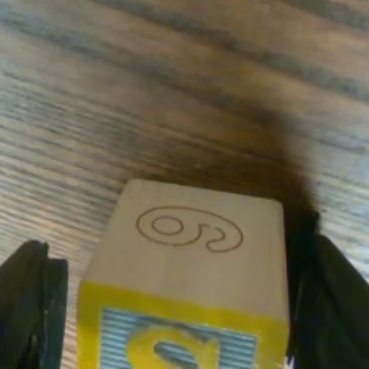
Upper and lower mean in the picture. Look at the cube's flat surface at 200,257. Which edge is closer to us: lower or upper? The lower edge.
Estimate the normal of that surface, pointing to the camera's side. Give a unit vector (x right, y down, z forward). [0.09, -0.84, -0.54]
